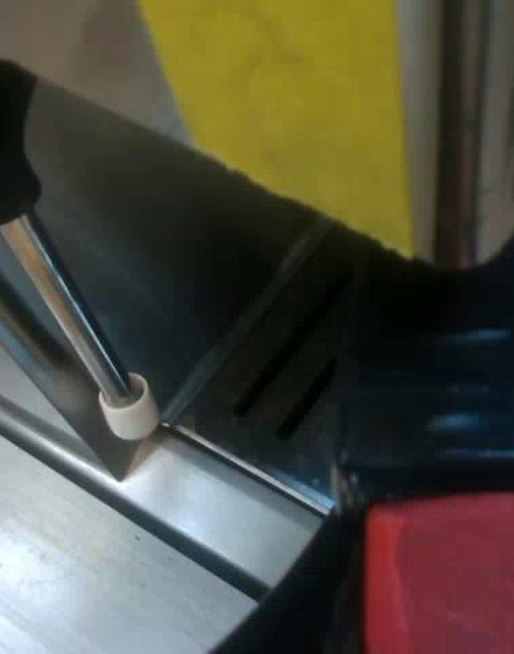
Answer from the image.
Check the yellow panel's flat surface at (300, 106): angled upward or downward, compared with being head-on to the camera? downward
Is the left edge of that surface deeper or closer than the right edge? deeper
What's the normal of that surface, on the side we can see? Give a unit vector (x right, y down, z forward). x=-0.54, y=0.74, z=-0.39
